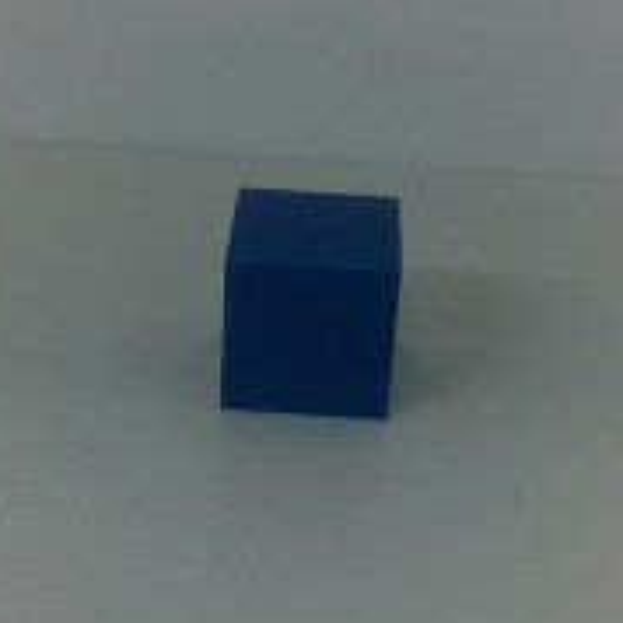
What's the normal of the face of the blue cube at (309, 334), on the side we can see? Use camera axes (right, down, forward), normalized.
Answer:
[-0.03, 0.52, -0.85]
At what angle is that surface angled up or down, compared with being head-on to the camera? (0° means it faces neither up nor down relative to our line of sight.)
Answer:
down by 32°
